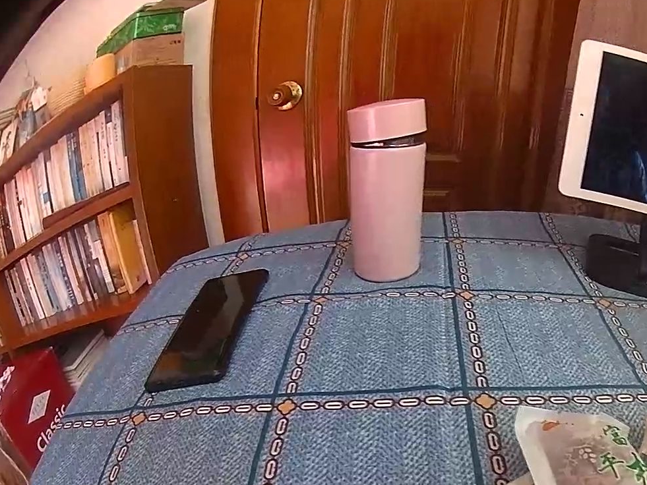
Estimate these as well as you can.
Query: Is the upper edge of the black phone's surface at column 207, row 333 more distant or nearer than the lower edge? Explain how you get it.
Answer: Normal (right, down, forward): (-0.14, -0.92, -0.36)
Result: more distant
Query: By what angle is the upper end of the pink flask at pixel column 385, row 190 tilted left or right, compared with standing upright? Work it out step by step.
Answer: Ends: upper column 381, row 100; lower column 393, row 282
Axis, lower to upper (right, down, forward): (-0.19, -0.91, -0.38)
Up: (-0.14, -0.92, -0.35)
Result: left by 3°
